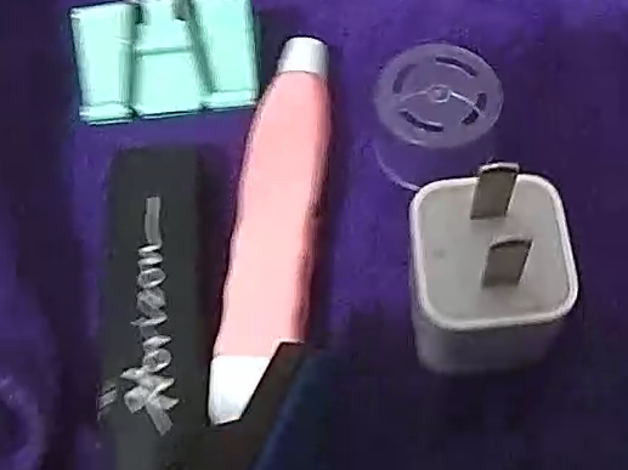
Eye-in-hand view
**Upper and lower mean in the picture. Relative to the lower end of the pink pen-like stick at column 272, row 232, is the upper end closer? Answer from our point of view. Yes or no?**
No

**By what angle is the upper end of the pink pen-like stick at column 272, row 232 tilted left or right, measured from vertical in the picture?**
Right by 11°

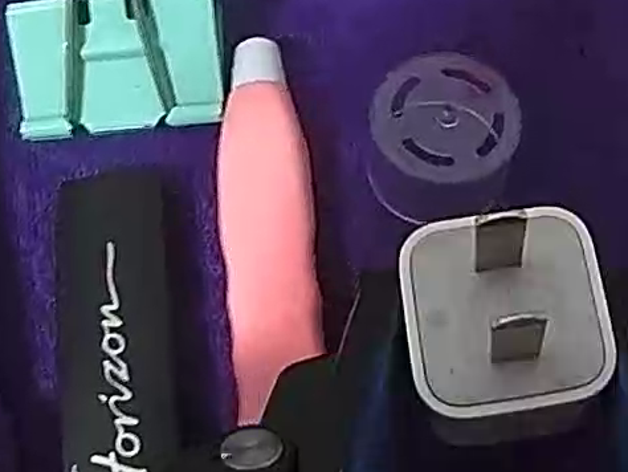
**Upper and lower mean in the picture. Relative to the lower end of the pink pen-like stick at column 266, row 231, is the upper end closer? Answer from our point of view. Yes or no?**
No

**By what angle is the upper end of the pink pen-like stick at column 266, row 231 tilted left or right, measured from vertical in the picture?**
Left by 3°

